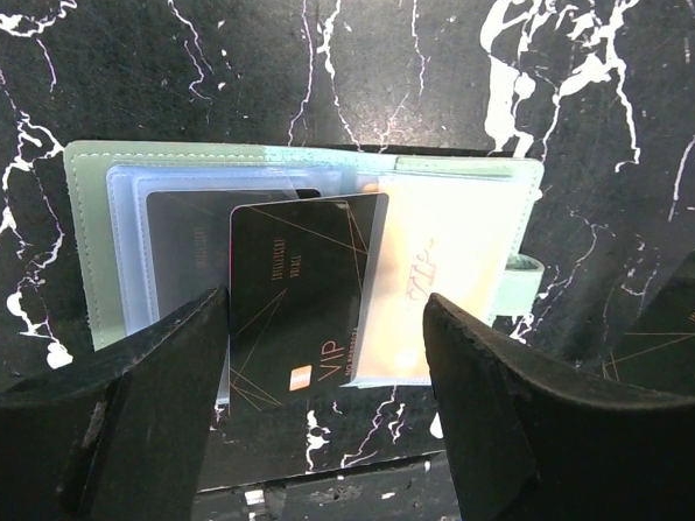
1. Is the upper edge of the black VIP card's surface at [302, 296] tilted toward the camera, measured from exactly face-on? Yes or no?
yes
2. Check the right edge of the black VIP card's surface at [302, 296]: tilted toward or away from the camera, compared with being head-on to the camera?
away
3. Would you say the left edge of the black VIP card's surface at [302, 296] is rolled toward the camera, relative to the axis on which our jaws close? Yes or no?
yes
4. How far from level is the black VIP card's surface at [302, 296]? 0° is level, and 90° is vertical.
12°
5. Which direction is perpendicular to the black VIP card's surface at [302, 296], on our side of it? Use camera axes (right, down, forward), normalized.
[0.43, 0.49, -0.76]
